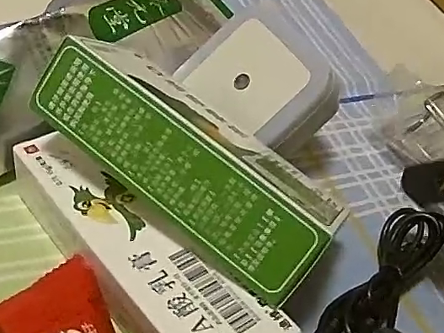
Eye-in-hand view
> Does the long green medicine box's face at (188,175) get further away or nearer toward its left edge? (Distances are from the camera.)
further away
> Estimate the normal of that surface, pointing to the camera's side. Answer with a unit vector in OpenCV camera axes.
x=-0.24, y=0.01, z=-0.97
